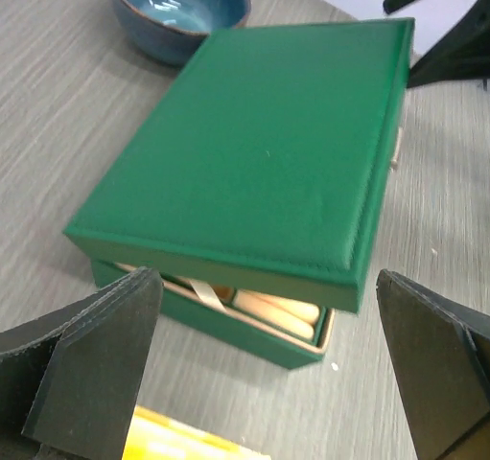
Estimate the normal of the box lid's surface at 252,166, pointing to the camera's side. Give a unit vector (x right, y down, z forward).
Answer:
x=-0.26, y=-0.57, z=-0.78
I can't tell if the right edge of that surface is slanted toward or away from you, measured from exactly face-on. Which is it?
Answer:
Toward
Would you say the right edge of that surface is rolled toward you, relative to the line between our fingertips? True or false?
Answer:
True
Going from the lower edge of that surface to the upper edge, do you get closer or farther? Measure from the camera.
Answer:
Farther
